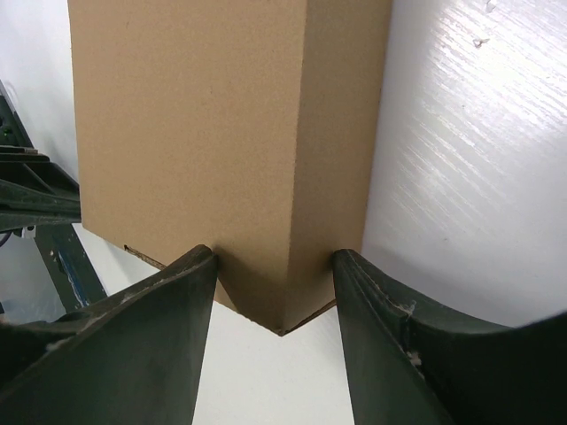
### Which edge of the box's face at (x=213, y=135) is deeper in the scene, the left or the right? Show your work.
Normal (right, down, forward): [-0.61, 0.14, -0.78]
Result: Left

